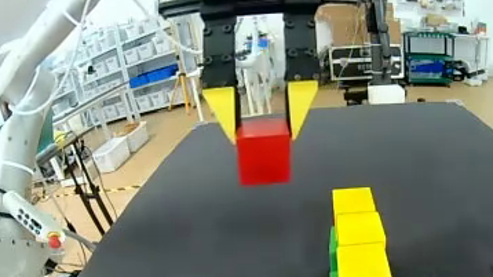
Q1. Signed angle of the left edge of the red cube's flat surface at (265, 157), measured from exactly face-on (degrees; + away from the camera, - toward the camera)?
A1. 1

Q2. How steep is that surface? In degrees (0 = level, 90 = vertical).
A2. 82 deg

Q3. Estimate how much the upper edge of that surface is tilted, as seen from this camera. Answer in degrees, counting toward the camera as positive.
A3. 18

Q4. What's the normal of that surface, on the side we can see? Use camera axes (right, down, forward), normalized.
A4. x=-0.08, y=0.24, z=-0.97

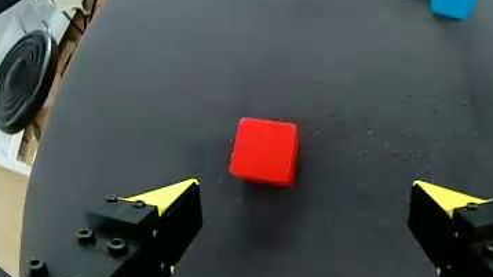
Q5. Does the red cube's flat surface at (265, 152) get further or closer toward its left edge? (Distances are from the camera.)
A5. Further

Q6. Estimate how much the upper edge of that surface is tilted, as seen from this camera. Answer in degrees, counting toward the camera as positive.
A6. -12

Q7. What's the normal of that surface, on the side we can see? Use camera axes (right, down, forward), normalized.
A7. x=-0.23, y=-0.25, z=-0.94

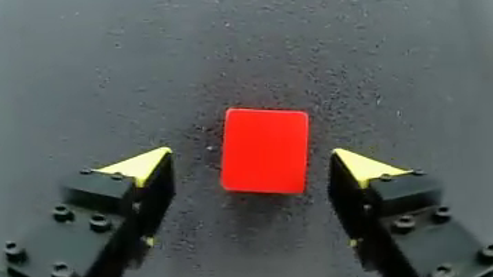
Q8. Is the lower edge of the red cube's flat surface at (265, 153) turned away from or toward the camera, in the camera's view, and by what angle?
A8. Away from the camera by 3 deg

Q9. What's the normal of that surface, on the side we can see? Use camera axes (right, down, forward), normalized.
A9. x=-0.02, y=-0.01, z=-1.00

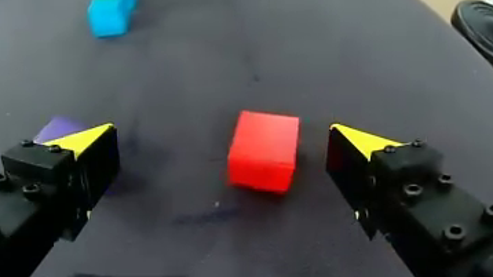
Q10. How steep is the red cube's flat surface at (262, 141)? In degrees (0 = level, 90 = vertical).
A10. 3 deg

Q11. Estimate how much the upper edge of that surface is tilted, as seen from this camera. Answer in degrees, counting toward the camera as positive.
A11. -30

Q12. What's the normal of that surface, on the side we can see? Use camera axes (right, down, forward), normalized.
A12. x=0.00, y=-0.51, z=-0.86

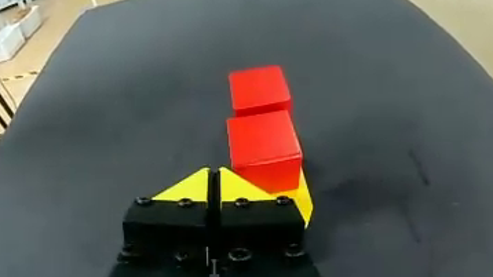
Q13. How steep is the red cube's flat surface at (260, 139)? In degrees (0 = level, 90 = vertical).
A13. 1 deg

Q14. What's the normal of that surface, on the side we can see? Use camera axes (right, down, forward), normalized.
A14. x=-0.10, y=-0.62, z=-0.77

